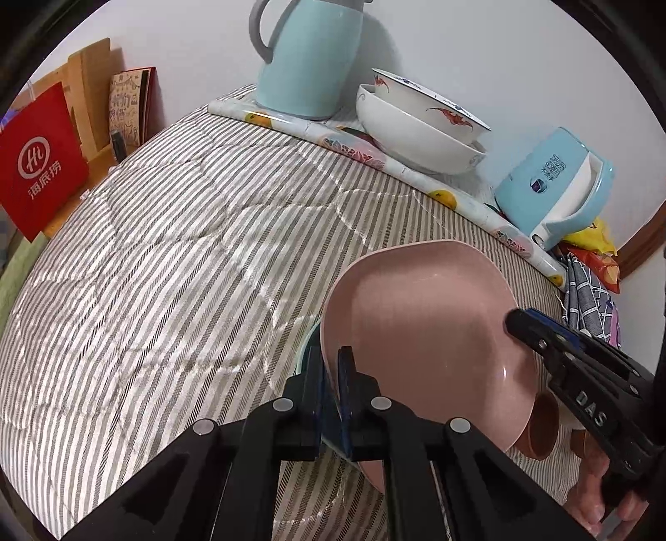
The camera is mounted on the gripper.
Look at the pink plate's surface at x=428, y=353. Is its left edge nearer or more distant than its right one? Nearer.
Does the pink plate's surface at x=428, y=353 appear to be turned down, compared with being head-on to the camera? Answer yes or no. No.
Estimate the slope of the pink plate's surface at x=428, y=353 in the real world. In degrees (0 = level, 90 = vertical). 9 degrees.
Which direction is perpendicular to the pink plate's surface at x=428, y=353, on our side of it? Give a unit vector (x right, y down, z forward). [0.15, -0.45, -0.88]
